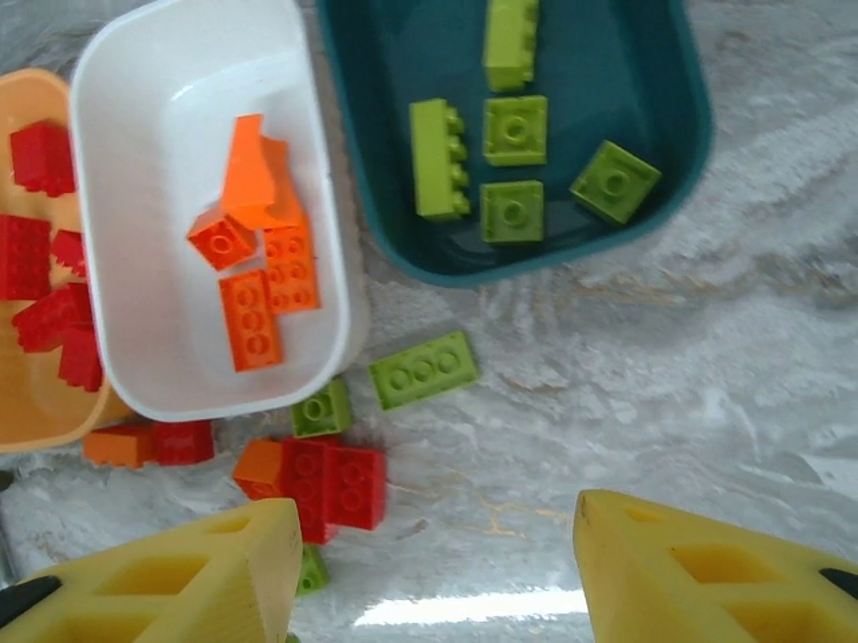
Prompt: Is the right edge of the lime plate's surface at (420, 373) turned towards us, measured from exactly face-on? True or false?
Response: true

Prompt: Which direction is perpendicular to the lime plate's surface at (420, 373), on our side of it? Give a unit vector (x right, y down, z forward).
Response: x=-0.29, y=-0.01, z=-0.96

